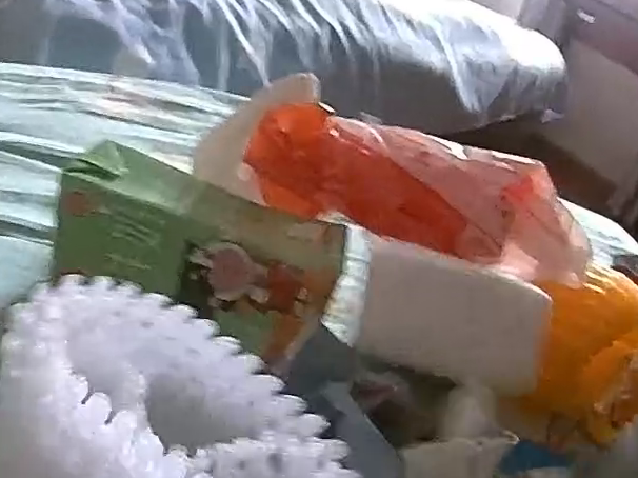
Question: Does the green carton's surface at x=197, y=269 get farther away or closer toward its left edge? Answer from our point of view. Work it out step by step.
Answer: Normal (right, down, forward): [-0.12, 0.37, -0.92]
Result: Farther away

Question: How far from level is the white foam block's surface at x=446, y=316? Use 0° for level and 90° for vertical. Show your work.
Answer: Normal (right, down, forward): [-0.01, -0.23, -0.97]
Up: [0.32, -0.83, -0.46]
Result: 51 degrees

